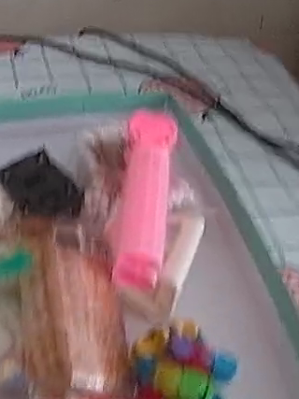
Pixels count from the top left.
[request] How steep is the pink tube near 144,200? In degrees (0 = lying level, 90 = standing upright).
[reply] 6°
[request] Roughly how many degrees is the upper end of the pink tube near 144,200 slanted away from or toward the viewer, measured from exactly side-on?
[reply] 46° away from the viewer
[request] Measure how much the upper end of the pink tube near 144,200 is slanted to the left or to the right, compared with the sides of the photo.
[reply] 7° to the right
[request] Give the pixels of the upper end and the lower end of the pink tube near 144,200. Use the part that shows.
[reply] 152,110 and 131,289
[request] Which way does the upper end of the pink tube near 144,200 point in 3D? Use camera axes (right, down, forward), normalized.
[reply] [0.09, -0.71, 0.70]
